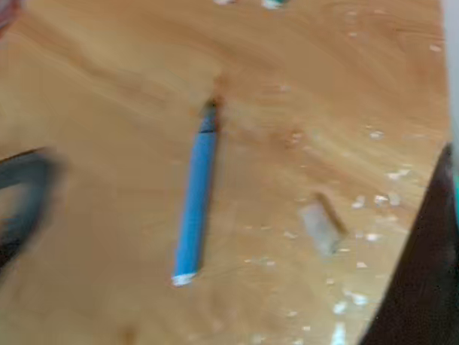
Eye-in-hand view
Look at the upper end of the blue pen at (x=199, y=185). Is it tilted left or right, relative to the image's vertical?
right
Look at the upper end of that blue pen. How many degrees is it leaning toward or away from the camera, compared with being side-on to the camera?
away from the camera by 5 deg
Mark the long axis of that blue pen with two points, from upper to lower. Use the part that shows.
(x=212, y=99) and (x=184, y=285)
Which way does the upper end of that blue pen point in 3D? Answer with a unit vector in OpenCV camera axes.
(0.02, -0.99, 0.11)
